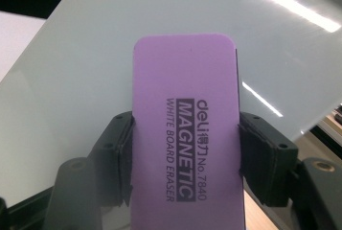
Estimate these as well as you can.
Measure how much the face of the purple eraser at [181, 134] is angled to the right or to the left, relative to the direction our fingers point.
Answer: 5° to the left
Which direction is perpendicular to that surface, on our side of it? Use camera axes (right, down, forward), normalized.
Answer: [-0.04, -0.15, -0.99]
